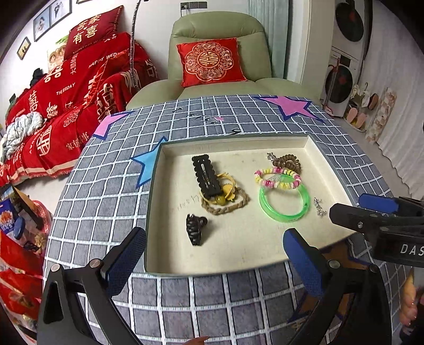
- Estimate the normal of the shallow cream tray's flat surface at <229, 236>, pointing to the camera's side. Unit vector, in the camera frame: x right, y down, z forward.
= [-0.03, -0.67, -0.74]
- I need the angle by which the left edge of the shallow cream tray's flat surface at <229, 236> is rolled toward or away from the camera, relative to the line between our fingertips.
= 2° away from the camera
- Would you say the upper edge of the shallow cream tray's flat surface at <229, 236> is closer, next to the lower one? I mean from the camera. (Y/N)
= N
